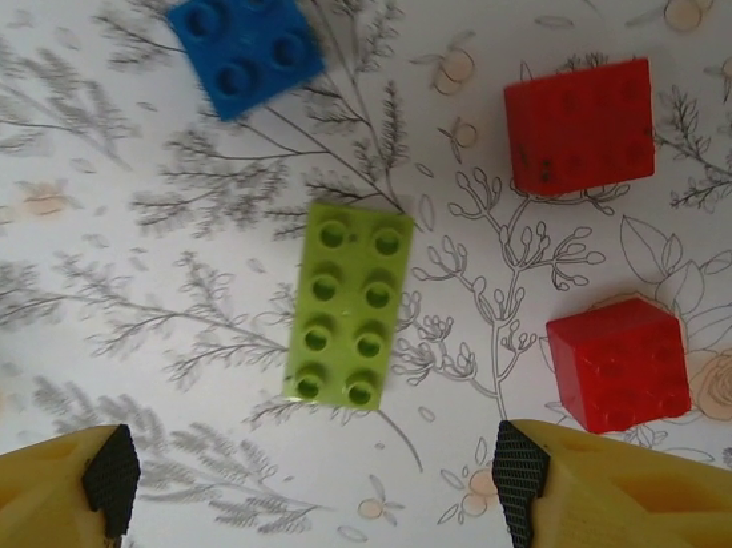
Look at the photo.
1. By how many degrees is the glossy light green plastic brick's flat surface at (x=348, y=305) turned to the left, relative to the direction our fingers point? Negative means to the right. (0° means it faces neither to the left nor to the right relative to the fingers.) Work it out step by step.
Normal (right, down, forward): (0.12, 0.27, -0.96)
Fingers: (-0.10, -0.46, 0.88)
Result: -1
